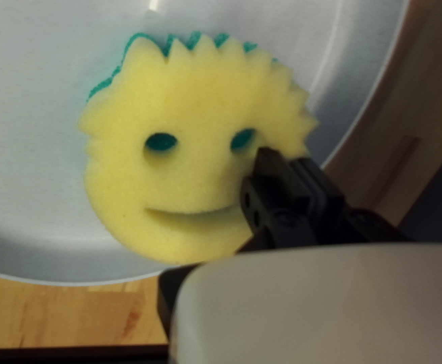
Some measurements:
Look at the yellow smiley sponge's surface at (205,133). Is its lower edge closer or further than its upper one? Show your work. Normal (right, down, forward): [0.33, 0.44, -0.84]
Result: further
